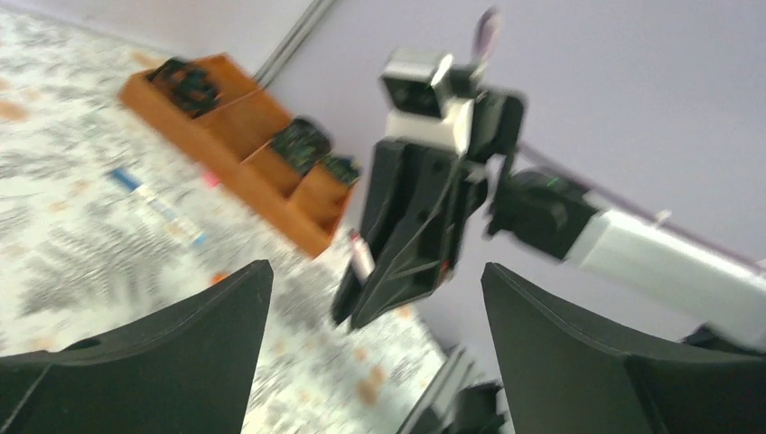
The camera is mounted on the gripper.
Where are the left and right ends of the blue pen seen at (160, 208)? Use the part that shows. (114, 168) and (201, 243)
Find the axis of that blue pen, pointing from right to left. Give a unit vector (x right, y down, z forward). [-0.68, -0.69, -0.24]
